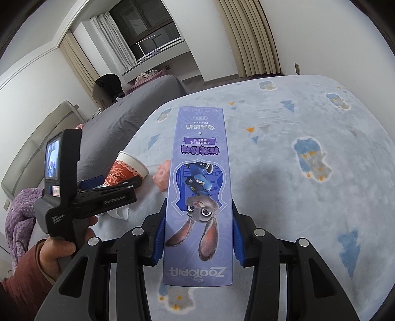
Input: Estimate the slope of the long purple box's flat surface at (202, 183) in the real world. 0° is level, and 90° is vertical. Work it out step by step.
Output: Normal (right, down, forward): [-0.02, -0.46, -0.89]
Up: [-0.37, -0.67, -0.65]
Result: 27°
